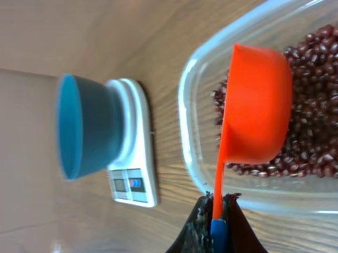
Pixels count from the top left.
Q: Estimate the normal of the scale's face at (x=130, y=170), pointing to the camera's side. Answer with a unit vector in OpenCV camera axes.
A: (-0.83, 0.10, -0.54)
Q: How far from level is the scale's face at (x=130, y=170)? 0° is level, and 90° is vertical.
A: 6°
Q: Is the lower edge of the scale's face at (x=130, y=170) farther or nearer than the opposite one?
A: farther
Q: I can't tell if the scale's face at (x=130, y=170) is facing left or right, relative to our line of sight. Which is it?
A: left
